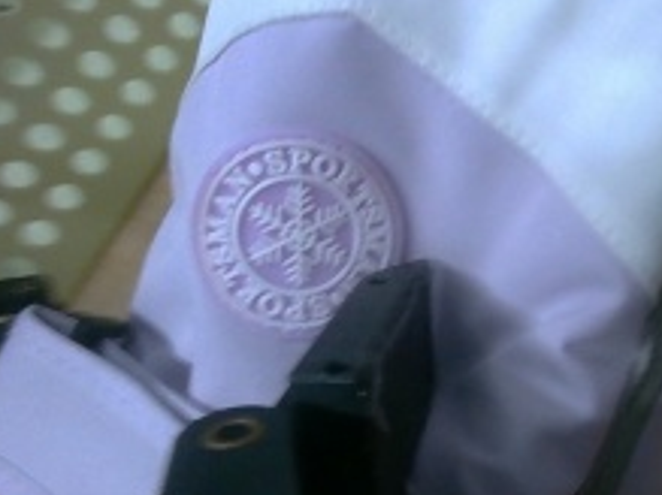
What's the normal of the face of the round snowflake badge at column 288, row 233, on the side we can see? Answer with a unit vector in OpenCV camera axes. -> (-0.34, 0.03, -0.94)
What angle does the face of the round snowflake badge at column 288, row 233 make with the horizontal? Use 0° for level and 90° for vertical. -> 37°
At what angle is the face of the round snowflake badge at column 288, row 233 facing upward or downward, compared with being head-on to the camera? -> Down by 1°
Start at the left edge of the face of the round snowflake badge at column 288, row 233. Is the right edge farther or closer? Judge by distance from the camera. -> Closer
